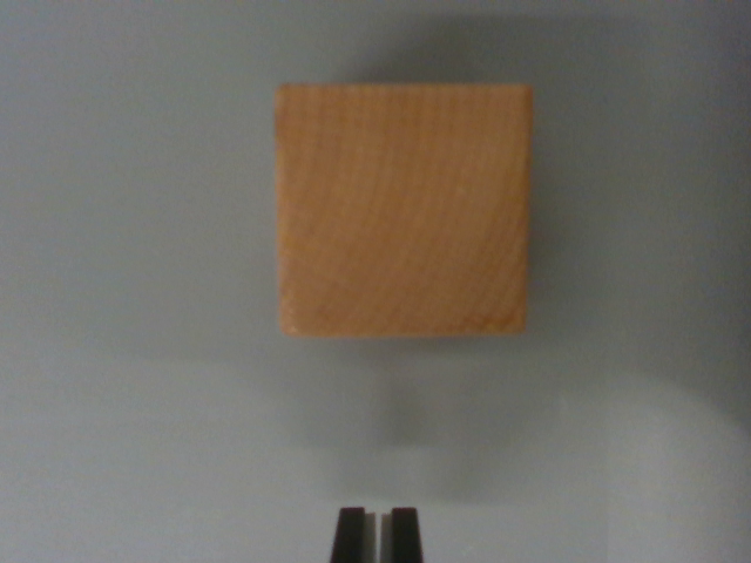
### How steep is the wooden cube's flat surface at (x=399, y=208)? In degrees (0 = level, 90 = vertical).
0 degrees.

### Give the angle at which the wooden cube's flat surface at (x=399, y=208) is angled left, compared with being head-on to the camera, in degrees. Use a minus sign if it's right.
-3

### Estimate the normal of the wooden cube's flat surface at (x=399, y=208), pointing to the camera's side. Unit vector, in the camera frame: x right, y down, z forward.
(0.01, 0.10, -0.99)

